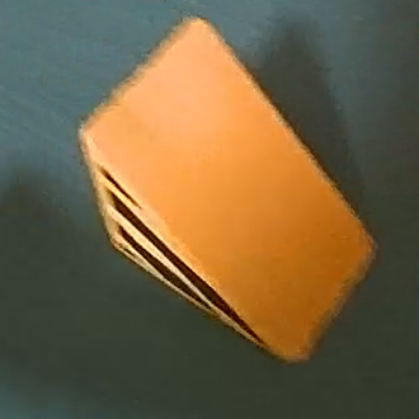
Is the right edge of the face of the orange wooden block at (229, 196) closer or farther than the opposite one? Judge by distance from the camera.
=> farther
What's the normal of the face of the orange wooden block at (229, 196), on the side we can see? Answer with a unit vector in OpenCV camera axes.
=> [0.52, 0.14, -0.84]
